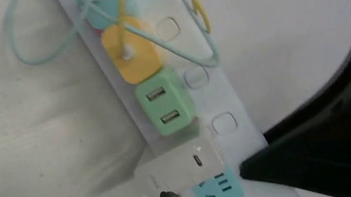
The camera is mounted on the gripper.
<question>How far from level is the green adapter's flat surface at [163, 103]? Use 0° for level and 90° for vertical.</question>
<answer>50 deg.</answer>
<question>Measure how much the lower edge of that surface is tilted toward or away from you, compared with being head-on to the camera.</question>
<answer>Away by 12 deg.</answer>
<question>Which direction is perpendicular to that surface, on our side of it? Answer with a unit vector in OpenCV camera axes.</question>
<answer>x=-0.03, y=0.19, z=-0.98</answer>
